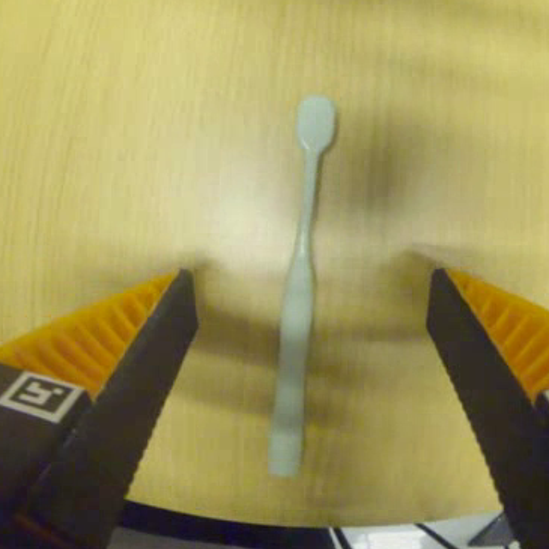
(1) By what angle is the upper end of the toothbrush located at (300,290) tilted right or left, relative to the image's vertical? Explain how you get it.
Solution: Ends: upper (318,97); lower (281,477)
Result: right by 6°
